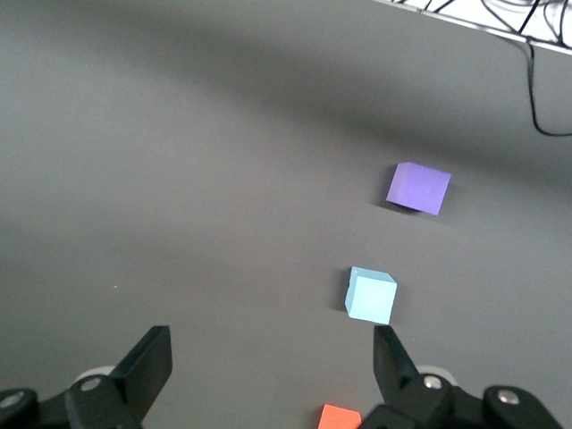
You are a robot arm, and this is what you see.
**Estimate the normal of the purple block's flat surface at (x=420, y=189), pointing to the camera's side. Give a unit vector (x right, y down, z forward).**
x=-0.08, y=0.13, z=-0.99

